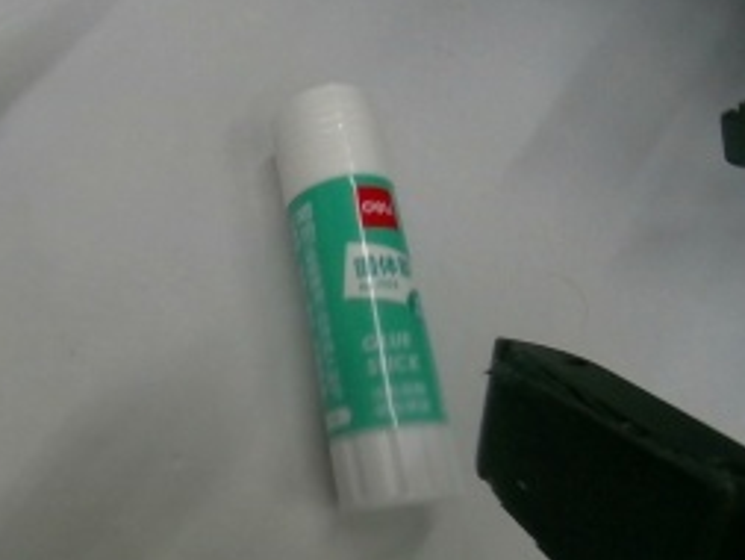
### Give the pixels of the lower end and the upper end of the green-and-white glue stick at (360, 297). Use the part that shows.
(403, 508) and (315, 87)

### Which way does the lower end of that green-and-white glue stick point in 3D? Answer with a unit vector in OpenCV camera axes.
(0.20, 0.93, -0.31)

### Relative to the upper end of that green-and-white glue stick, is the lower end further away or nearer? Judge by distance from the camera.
Nearer.

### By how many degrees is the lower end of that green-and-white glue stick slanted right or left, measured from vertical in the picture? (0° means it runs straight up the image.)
Right by 12°.

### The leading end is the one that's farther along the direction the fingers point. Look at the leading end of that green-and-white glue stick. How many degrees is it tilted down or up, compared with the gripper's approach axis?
Up by 56°.

